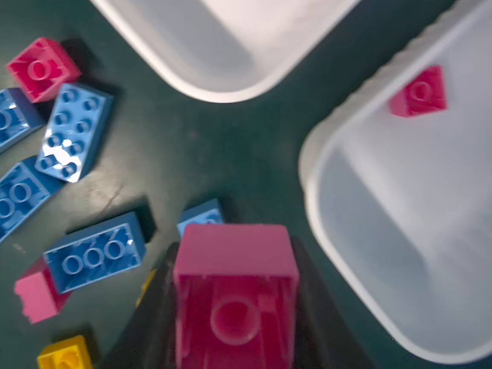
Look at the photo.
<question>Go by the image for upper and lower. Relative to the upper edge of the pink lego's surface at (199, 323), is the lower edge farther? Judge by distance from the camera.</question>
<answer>yes</answer>
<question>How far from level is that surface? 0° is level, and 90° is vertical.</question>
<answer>4°</answer>
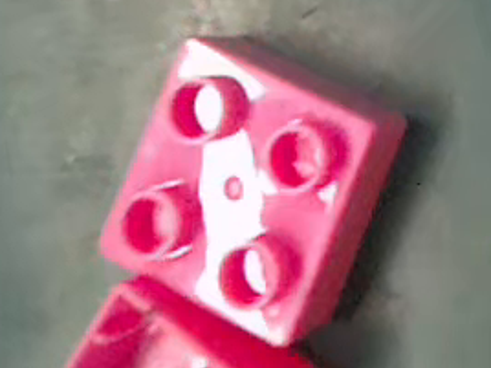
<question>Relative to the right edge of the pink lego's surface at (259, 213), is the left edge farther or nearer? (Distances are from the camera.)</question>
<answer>farther</answer>
